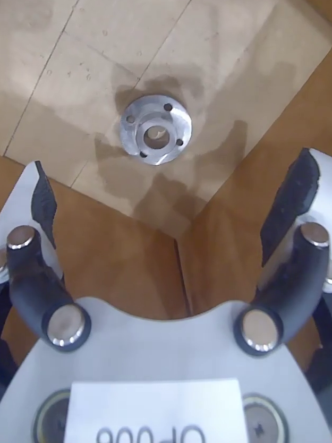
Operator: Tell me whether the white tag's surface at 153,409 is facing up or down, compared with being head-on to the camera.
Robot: up
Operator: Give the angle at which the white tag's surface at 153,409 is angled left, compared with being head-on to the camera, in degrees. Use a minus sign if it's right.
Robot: 1
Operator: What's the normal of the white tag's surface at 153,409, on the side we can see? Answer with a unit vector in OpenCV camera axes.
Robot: x=0.01, y=-0.67, z=-0.75
